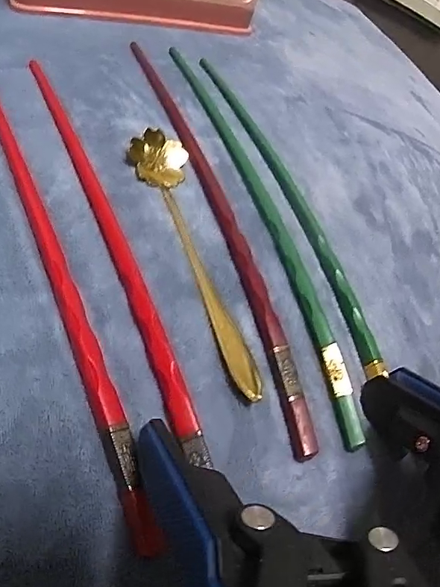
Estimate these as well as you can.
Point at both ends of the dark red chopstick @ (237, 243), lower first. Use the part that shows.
(308, 458) and (132, 43)
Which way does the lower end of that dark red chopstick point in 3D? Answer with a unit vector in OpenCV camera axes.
x=0.31, y=0.85, z=-0.43
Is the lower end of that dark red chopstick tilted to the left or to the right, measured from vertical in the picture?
To the right
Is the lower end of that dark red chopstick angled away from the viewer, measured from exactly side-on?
No
